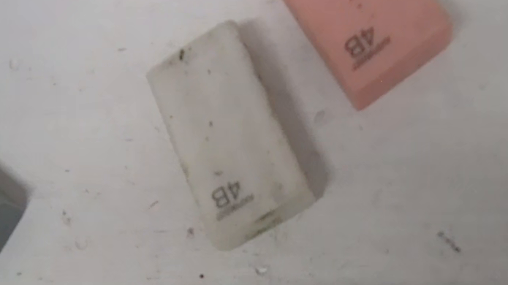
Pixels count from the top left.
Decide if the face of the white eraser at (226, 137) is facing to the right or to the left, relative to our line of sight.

to the left

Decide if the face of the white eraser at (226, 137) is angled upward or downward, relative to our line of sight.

upward

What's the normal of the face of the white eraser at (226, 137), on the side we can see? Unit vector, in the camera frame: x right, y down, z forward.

[-0.30, -0.37, -0.88]

